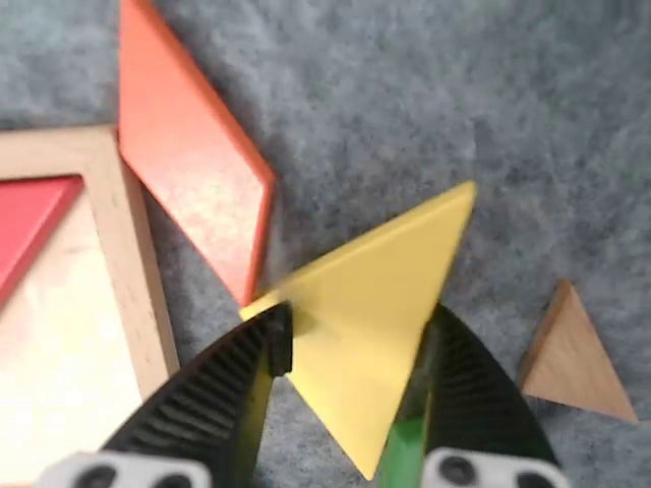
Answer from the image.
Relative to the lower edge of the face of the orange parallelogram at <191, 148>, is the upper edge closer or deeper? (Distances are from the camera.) Closer.
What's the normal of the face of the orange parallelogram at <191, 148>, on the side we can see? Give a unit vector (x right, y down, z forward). [-0.07, 0.40, -0.91]
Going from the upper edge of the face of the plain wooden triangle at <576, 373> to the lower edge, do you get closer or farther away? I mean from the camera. Farther away.
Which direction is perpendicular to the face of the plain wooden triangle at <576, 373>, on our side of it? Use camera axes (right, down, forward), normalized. [0.04, 0.39, -0.92]
